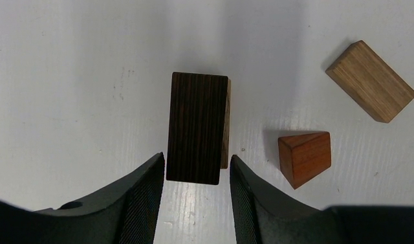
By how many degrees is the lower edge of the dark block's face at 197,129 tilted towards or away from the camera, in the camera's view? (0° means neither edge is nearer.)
6° away.
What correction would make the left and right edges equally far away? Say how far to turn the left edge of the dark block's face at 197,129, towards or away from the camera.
Turn it 6° towards the camera.
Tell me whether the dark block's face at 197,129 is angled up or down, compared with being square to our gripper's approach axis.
Up.
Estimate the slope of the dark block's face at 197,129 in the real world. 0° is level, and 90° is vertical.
2°.
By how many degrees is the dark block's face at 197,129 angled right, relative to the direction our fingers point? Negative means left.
-4
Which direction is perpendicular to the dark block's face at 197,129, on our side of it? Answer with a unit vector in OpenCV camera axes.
[-0.06, 0.08, -1.00]
